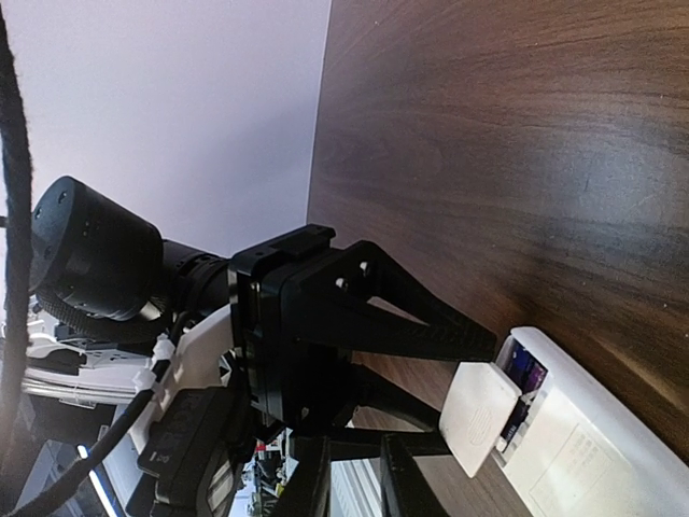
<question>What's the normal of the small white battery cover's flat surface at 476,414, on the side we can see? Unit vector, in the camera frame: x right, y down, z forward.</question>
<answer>(-0.95, -0.03, -0.31)</answer>
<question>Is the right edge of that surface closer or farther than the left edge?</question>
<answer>closer</answer>
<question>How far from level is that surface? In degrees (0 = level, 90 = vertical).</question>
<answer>2 deg</answer>
